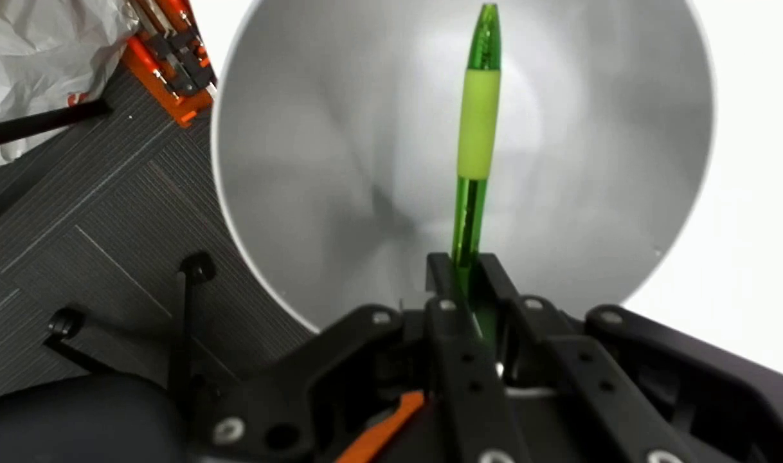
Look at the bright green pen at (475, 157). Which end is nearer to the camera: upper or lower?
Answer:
Upper
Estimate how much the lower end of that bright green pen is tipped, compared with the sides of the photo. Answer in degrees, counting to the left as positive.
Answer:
6
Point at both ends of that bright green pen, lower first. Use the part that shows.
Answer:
(461, 294) and (490, 4)
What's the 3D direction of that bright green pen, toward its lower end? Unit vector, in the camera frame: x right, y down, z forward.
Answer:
(0.00, 0.86, 0.50)
